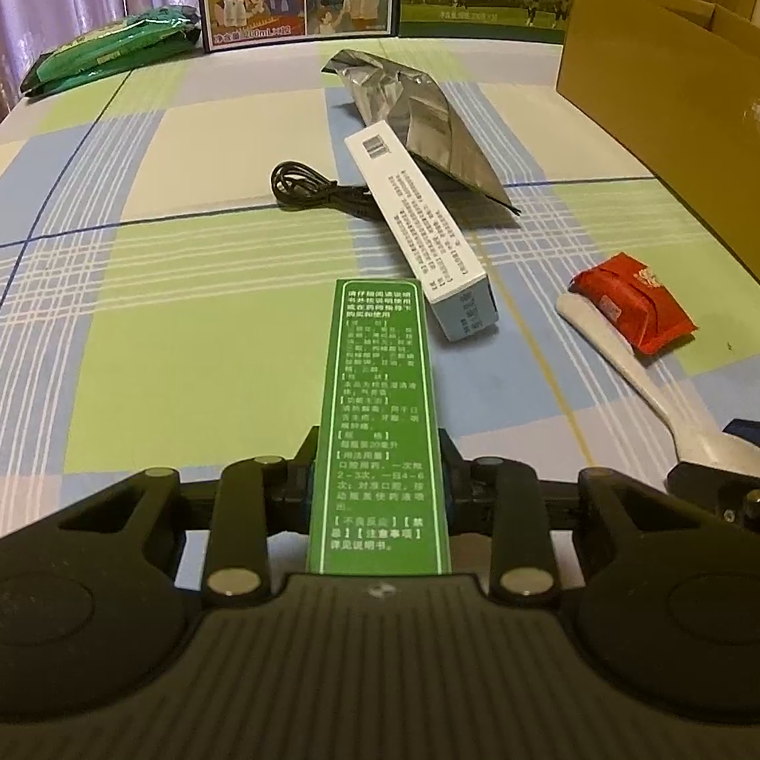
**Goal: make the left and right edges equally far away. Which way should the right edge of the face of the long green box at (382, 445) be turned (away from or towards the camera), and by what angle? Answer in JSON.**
{"turn": "towards", "degrees": 1}

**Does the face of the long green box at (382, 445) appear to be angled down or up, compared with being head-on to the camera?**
up

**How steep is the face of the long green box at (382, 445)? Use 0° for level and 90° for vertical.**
10°

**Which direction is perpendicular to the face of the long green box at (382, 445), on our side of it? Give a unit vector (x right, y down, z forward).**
[0.01, -0.71, -0.71]

